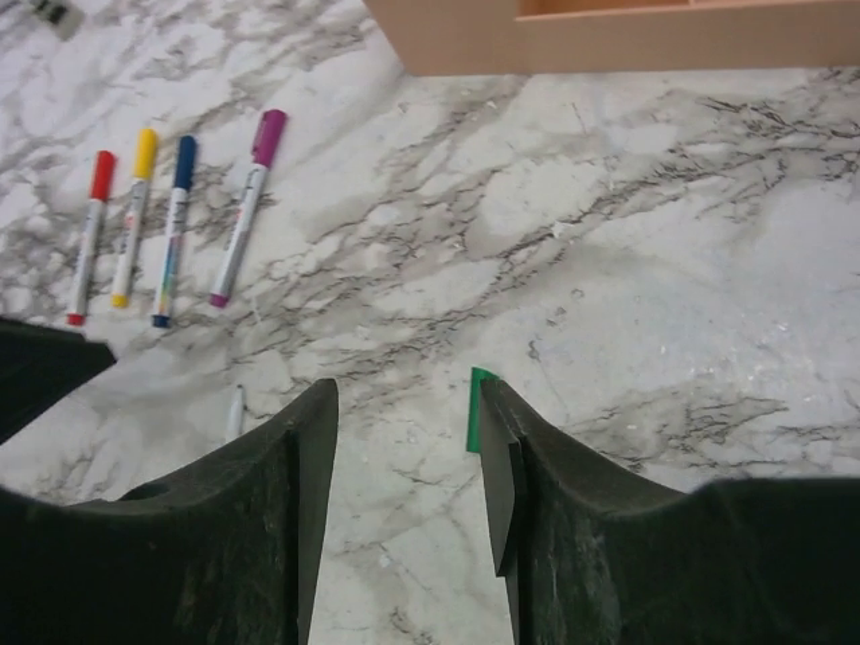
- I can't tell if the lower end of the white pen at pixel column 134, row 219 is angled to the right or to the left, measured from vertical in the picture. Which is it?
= Left
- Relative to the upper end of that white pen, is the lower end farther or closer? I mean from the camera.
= Closer
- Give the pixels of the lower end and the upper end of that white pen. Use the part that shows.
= column 117, row 307 and column 152, row 129
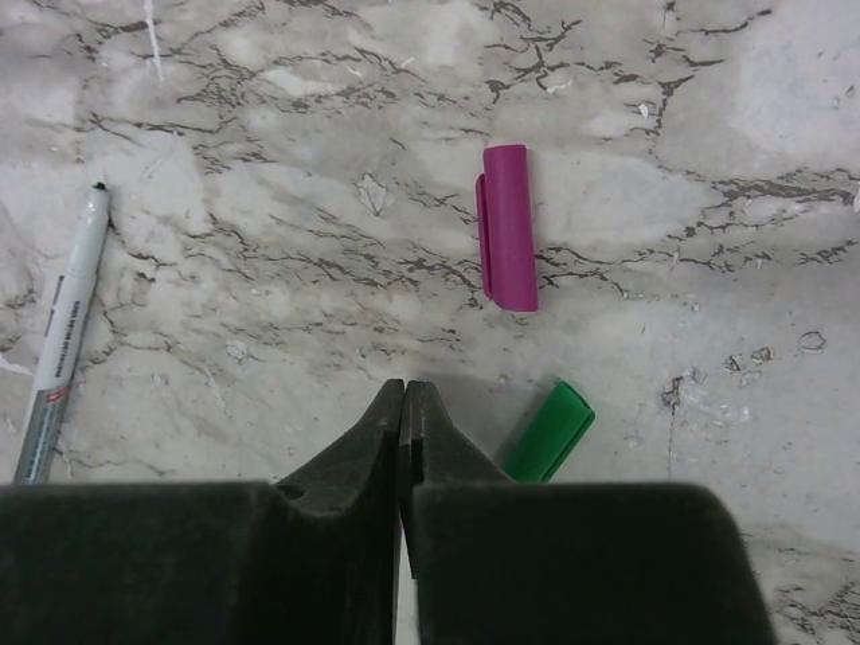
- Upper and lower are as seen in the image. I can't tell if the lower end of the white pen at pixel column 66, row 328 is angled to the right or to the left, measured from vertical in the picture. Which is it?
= Left
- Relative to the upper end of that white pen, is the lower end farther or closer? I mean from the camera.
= Farther
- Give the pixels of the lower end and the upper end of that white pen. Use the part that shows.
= column 28, row 483 and column 101, row 183
